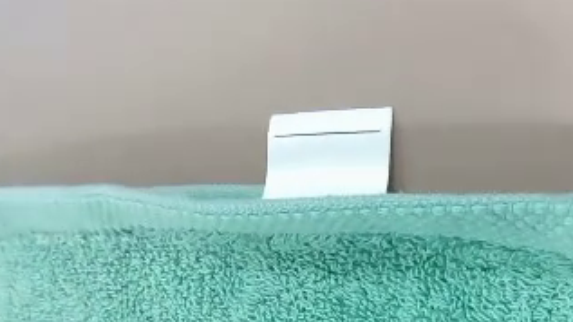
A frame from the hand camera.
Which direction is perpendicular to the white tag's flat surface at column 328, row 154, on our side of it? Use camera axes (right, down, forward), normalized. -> x=-0.50, y=-0.09, z=-0.86
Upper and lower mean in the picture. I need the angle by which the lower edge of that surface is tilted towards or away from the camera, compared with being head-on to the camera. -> Towards by 7 degrees
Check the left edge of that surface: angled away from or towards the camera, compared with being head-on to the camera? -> Away
